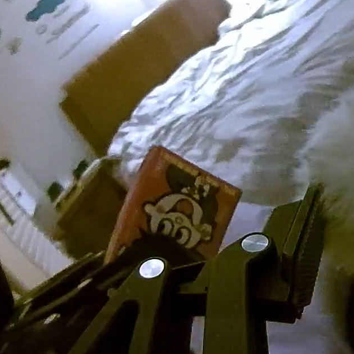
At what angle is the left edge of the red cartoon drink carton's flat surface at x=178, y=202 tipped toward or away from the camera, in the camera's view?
3° away

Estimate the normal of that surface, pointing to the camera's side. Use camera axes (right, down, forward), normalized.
[-0.04, -0.14, -0.99]

